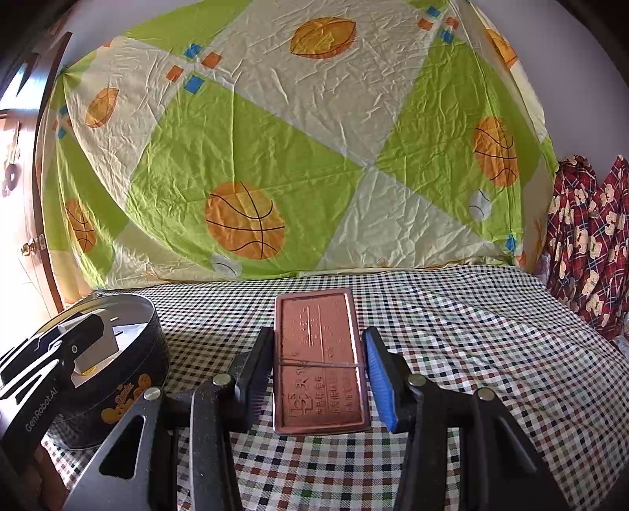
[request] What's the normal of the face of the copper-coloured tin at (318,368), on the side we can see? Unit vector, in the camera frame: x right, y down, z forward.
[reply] [-0.09, -0.68, -0.73]
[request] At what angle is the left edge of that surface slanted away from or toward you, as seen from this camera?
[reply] Away by 5°
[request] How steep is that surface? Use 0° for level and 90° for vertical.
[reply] 30°
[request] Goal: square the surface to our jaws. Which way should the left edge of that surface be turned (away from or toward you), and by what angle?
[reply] Turn it toward me by 5°
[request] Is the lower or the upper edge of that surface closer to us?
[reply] Lower
